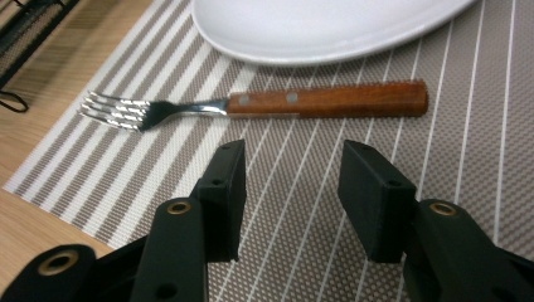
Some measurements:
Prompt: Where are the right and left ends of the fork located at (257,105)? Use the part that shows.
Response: (429,94) and (80,117)

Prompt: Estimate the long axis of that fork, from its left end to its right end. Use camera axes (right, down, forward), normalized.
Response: (0.93, 0.00, -0.37)

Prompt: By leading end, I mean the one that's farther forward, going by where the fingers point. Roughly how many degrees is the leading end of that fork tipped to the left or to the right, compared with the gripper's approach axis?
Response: left by 69°

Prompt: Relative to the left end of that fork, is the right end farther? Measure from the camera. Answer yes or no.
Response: no

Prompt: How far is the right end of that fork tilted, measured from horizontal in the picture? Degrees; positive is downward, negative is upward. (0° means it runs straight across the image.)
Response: -4

